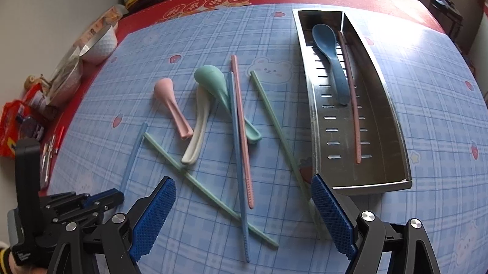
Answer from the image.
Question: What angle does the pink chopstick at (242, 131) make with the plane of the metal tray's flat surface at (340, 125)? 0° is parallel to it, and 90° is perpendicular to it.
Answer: 3°

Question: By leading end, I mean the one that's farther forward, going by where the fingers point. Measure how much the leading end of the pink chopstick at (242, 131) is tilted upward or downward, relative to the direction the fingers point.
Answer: 42° upward

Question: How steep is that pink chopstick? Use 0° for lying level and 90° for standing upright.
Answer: 3°

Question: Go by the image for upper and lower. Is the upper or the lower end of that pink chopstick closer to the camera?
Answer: The lower end

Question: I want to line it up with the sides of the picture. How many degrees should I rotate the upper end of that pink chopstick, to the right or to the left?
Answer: Turn it 6° to the right

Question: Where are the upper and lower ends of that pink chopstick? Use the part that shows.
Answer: (234, 54) and (251, 209)

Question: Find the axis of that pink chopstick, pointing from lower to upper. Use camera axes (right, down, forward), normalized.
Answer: (-0.10, -0.85, 0.51)

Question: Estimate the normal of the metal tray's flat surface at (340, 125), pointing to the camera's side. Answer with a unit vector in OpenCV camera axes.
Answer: (-0.23, -0.43, -0.87)

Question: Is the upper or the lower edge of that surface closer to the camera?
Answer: The lower edge

